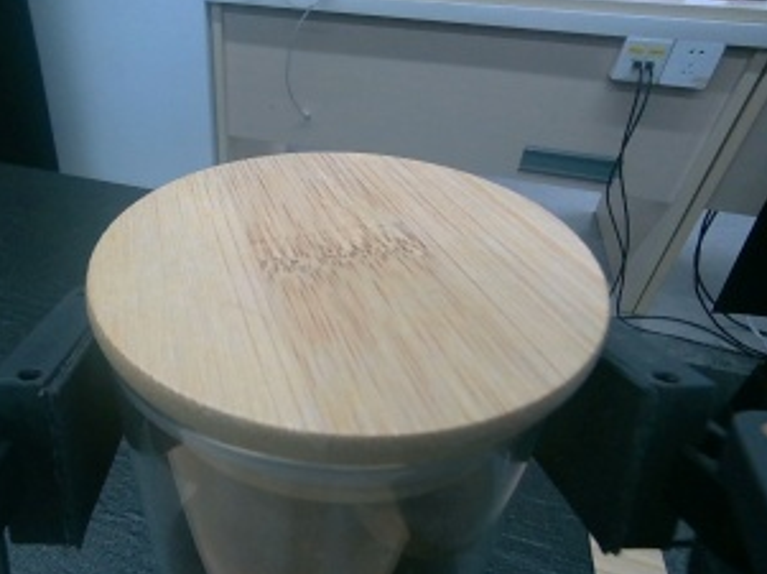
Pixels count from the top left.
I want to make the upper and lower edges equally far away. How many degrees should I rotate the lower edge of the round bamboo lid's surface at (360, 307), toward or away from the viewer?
turn it 51 degrees away from the viewer

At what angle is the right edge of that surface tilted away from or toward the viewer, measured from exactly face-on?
10 degrees away

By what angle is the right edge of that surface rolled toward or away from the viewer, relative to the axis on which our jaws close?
0 degrees

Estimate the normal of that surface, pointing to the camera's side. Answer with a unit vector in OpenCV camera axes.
(0.13, -0.80, -0.59)

